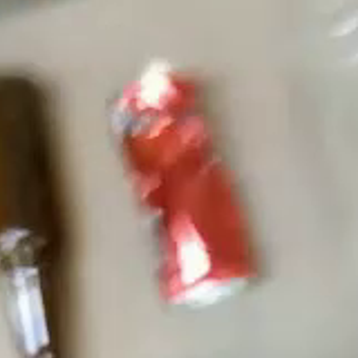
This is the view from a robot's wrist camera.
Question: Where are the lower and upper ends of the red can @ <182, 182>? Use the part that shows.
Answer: <222, 300> and <142, 65>

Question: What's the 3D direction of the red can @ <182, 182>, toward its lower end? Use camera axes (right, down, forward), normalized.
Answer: (0.31, 0.92, -0.24)

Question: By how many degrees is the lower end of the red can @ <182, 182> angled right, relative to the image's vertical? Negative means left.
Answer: 19

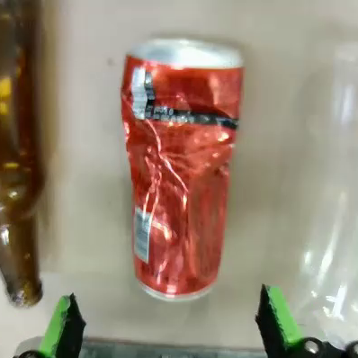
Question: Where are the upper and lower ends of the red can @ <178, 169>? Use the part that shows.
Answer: <176, 39> and <177, 299>

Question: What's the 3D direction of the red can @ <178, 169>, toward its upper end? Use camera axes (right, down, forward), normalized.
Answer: (0.00, -0.92, -0.39)

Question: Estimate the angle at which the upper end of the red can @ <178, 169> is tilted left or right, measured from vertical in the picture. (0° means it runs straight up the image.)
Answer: 0 degrees

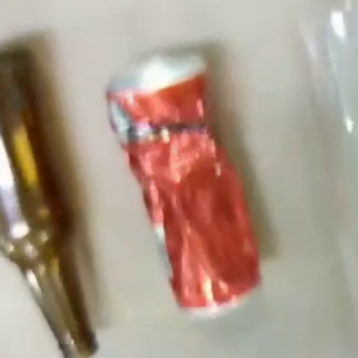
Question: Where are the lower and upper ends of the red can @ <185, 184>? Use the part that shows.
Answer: <231, 307> and <142, 59>

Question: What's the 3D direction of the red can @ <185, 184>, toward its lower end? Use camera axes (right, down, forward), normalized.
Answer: (0.33, 0.90, 0.28)

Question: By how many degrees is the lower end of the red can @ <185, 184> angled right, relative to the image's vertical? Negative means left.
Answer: 20

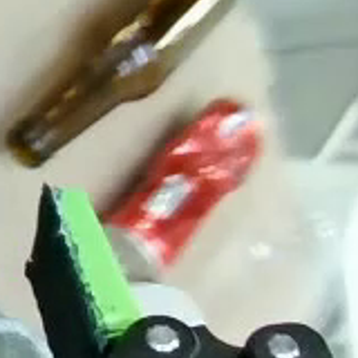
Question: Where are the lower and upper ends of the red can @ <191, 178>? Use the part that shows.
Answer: <131, 245> and <250, 109>

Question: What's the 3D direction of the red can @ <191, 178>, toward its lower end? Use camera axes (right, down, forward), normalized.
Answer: (-0.58, 0.63, -0.51)

